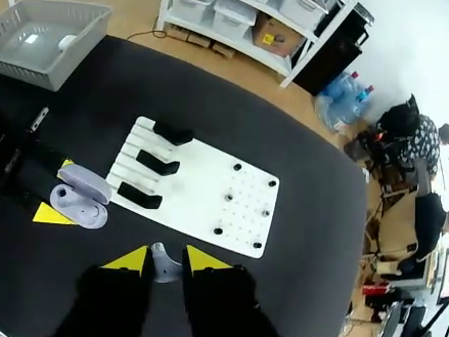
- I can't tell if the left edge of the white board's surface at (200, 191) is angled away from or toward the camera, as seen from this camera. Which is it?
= toward the camera
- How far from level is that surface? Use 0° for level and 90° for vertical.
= 1 degree
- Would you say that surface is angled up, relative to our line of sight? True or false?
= true
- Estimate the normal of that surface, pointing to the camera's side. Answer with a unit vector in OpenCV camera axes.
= x=0.39, y=-0.30, z=-0.87
